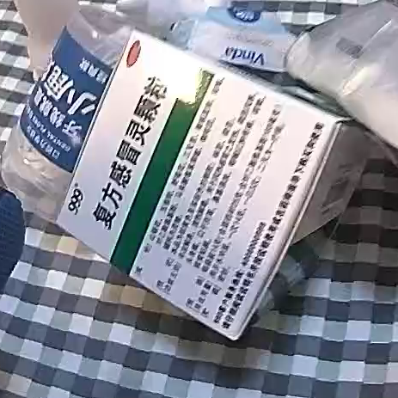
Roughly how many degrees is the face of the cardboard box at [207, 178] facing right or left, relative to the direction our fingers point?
24 degrees left

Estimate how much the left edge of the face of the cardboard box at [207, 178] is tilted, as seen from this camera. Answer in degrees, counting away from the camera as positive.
25

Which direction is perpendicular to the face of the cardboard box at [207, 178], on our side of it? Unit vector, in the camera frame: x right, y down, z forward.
[-0.44, 0.07, -0.89]

